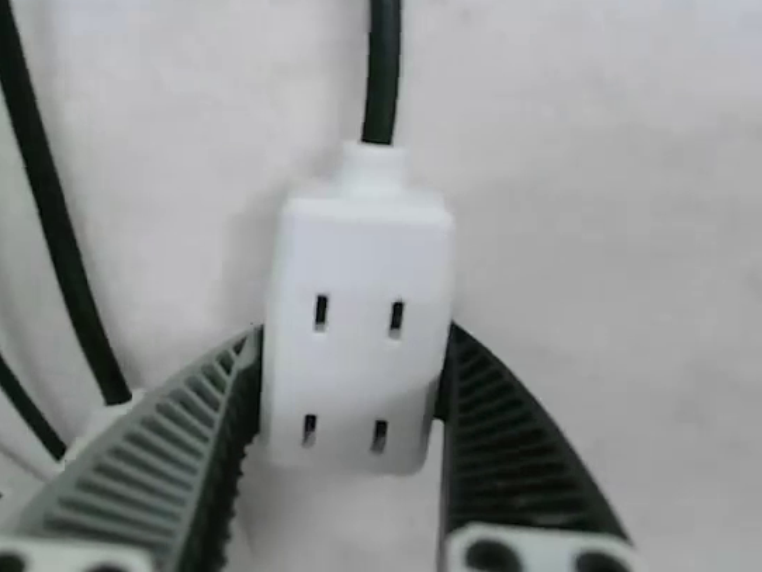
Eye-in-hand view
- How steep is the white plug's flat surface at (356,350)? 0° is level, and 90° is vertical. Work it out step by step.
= Normal (right, down, forward): x=0.04, y=0.36, z=-0.93
Up: x=-0.03, y=0.39, z=-0.92
Result: 4°
